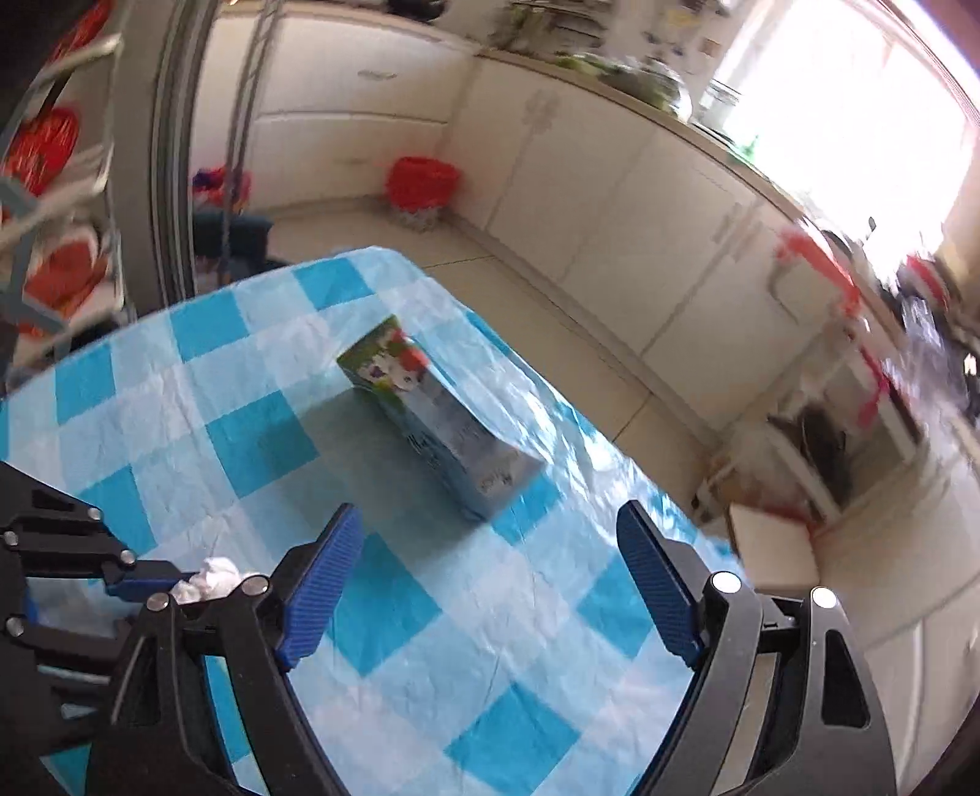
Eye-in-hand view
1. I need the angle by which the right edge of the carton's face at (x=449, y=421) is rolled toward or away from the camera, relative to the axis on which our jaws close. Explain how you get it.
Normal (right, down, forward): [-0.06, -0.22, -0.97]
Line between the fingertips: [1.00, 0.00, 0.00]
Result: toward by 4°
